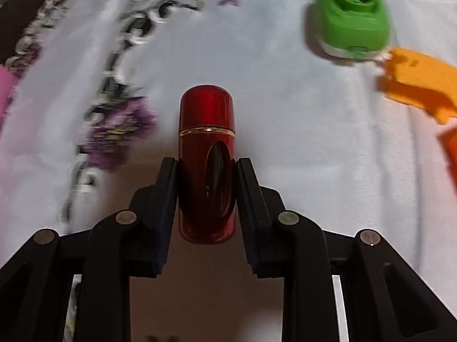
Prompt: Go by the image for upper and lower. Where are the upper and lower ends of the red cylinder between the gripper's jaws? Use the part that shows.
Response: [206, 85] and [209, 243]

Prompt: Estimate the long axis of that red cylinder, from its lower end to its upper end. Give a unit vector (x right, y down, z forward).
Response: [-0.04, -1.00, 0.09]

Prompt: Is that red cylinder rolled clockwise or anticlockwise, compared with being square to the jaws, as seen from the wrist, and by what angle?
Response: anticlockwise by 1°

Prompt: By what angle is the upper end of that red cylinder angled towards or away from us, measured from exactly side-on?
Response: away by 7°

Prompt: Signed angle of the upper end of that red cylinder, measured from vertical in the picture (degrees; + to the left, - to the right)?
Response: 1

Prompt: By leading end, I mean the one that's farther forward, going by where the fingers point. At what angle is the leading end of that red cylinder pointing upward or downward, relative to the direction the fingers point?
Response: up by 54°

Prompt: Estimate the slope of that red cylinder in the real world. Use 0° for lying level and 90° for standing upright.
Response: 9°

